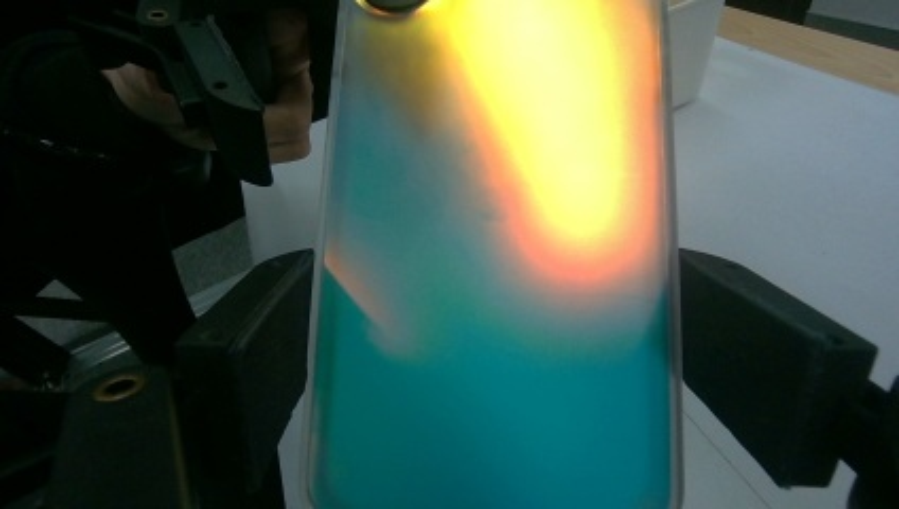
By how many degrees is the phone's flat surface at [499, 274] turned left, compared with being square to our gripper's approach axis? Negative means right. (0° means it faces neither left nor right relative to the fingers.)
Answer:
3
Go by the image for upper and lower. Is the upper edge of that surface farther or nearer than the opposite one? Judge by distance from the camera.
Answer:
Farther
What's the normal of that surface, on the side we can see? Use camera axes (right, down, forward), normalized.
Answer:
[-0.03, -0.18, -0.98]
